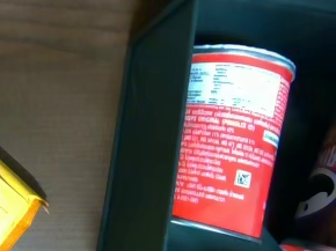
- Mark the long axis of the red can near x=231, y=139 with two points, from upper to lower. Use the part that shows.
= x=249, y=44 and x=214, y=230
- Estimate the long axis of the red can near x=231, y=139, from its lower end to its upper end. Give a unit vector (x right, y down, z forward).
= [0.16, -0.95, 0.25]
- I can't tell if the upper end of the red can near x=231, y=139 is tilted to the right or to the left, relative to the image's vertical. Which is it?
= To the right.
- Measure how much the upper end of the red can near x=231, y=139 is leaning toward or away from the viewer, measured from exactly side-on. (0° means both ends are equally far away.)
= Away from the viewer by 14 degrees.
